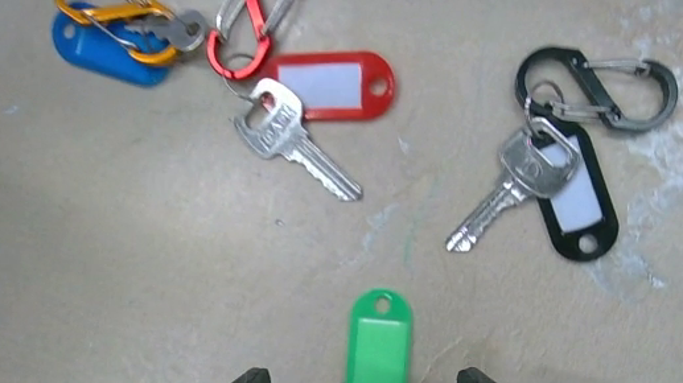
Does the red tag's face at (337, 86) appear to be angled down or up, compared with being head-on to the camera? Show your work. Normal (right, down, forward): x=-0.18, y=-0.07, z=-0.98
Result: up
